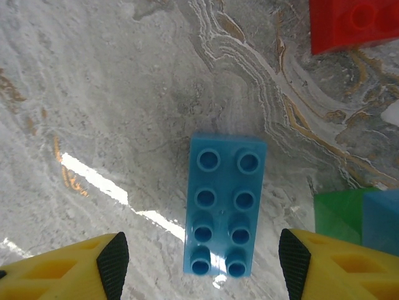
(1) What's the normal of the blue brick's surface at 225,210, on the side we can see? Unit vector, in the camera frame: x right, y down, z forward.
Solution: (0.01, 0.21, -0.98)
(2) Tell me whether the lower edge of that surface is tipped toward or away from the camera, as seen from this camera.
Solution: away
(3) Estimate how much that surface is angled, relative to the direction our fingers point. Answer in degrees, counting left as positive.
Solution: -1
